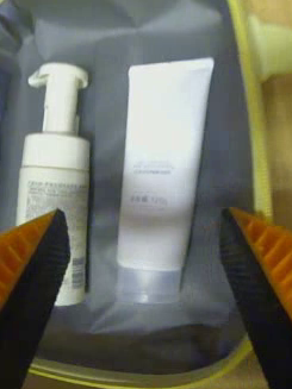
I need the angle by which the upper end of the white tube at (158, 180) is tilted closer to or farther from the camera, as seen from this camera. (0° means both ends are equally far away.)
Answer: 1 degree closer
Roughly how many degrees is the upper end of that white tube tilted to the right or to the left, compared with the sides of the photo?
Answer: 4 degrees right
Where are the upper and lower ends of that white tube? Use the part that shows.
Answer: (165, 56) and (147, 303)
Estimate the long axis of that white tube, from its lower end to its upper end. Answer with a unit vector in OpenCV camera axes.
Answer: [0.06, -1.00, -0.07]
